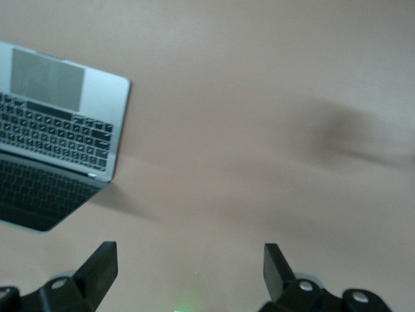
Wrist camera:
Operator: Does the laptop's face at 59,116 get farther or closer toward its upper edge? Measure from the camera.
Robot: closer
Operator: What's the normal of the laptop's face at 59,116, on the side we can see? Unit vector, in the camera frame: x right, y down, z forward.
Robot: (-0.06, 0.26, -0.96)
